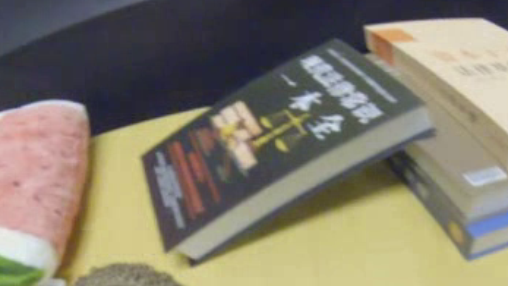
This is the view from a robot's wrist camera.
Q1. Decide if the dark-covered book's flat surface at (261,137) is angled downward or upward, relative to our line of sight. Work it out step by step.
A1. Normal (right, down, forward): x=-0.54, y=-0.57, z=-0.62
Result: Upward

